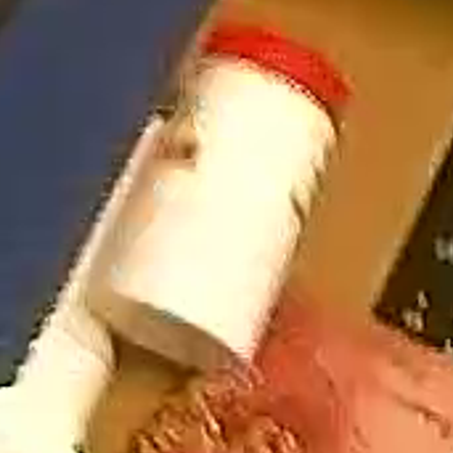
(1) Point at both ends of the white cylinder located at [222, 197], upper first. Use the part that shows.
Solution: [292, 38] and [155, 355]
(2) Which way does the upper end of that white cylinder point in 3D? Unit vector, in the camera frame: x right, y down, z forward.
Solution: (0.37, -0.84, 0.39)
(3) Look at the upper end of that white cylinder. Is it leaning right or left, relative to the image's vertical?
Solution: right
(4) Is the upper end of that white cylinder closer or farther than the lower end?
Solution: farther
